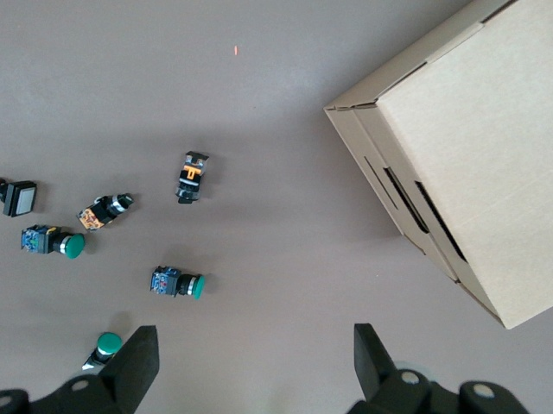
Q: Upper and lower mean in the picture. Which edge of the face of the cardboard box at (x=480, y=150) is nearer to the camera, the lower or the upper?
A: the upper edge
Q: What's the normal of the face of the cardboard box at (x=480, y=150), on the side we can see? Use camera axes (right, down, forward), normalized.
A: [0.00, 0.27, -0.96]
